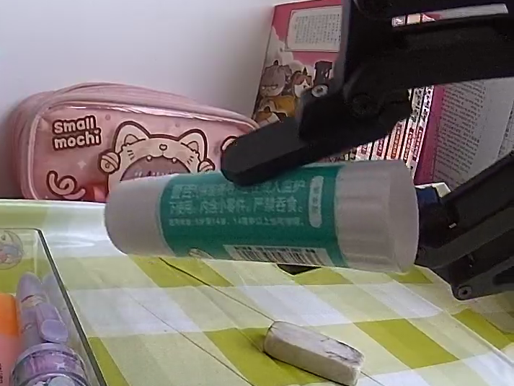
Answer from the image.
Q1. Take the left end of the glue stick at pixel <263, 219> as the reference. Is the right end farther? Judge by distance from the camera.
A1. No

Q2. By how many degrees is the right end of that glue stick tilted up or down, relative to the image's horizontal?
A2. 1 deg up

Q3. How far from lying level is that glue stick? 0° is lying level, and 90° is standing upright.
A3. 17 deg

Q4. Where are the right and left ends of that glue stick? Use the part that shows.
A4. <419, 220> and <104, 225>

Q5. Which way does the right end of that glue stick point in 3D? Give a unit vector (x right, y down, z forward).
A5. [0.88, -0.07, -0.46]

